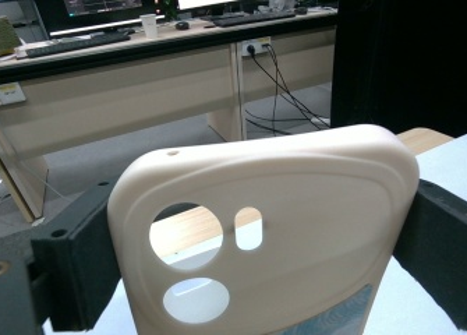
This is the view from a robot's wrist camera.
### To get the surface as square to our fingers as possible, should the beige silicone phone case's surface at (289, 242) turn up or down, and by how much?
turn it 6° up

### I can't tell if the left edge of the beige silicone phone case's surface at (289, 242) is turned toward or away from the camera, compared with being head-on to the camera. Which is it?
toward the camera

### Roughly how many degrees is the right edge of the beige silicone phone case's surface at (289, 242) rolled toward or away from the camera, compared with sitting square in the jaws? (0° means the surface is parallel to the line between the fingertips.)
7° away from the camera

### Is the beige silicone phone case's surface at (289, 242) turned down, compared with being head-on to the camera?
yes

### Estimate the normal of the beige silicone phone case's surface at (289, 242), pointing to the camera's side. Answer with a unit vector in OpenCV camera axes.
[0.12, 0.39, -0.91]

